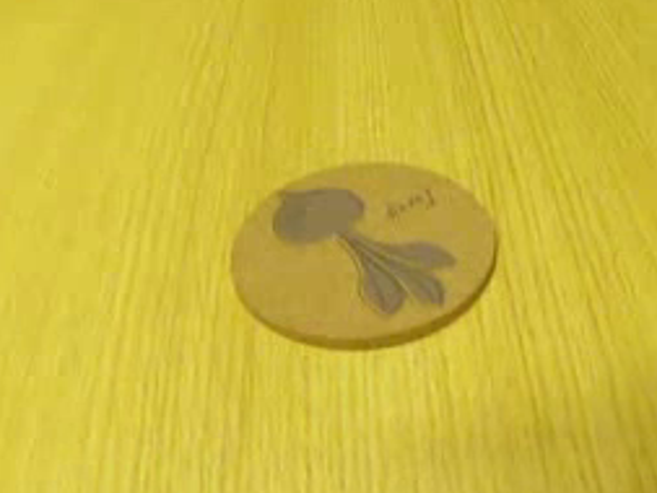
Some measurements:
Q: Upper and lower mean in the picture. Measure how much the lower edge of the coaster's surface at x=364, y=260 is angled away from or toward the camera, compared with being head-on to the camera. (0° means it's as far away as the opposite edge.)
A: Toward by 44 degrees.
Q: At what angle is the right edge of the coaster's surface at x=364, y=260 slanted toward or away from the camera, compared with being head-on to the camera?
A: Toward by 7 degrees.
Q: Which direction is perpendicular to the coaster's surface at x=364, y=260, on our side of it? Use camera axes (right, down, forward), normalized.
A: [-0.12, -0.71, -0.69]
